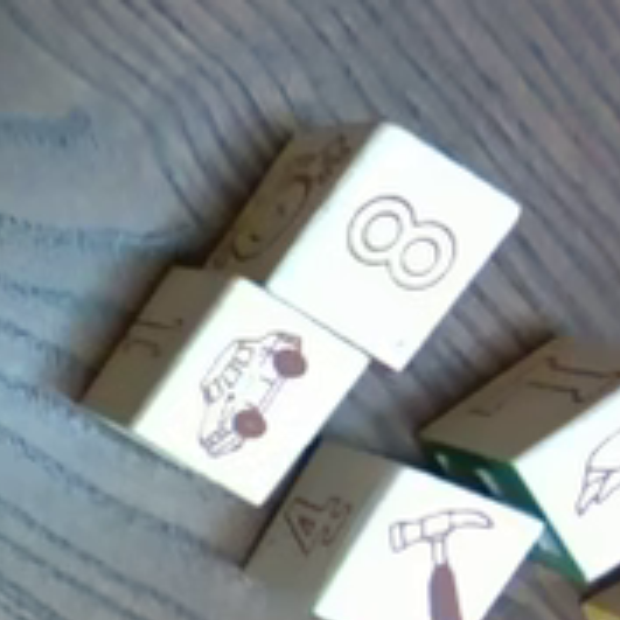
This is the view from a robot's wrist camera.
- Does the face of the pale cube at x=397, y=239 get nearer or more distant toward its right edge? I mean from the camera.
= More distant
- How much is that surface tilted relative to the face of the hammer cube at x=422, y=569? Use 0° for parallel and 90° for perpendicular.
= 2 degrees
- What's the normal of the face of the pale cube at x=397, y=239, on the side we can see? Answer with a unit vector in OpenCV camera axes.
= (0.47, 0.06, -0.88)
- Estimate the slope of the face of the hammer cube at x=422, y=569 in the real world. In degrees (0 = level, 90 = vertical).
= 2 degrees
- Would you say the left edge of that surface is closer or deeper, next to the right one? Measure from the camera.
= Closer
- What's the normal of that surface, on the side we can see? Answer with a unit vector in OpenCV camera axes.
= (0.44, 0.09, -0.89)
